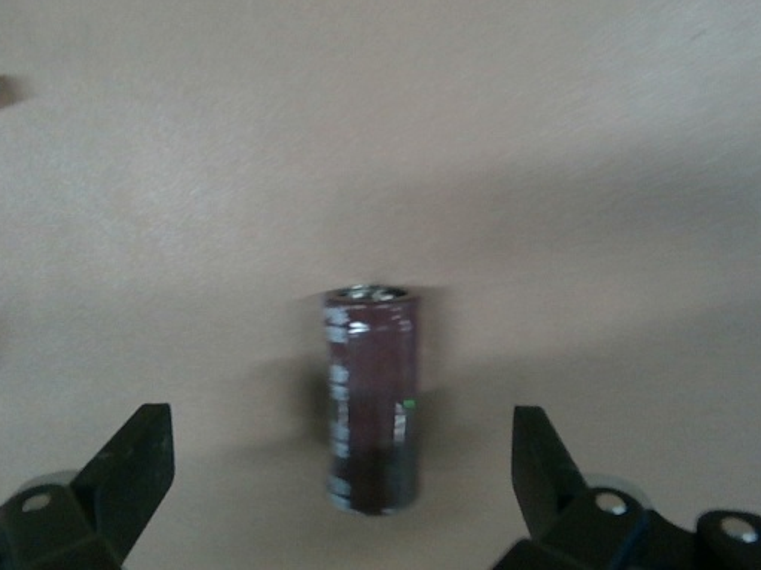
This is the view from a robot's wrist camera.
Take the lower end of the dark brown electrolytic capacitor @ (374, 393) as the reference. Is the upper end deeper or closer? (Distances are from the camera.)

closer

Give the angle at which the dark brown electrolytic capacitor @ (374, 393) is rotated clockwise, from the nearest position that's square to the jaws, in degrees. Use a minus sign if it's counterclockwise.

1

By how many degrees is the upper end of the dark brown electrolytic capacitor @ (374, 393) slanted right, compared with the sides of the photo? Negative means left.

0

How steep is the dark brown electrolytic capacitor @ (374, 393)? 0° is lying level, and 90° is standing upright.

0°

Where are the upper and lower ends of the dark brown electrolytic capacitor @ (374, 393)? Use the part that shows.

(374, 285) and (374, 513)

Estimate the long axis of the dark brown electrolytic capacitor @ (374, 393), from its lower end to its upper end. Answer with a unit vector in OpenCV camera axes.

[0.00, -0.99, -0.16]

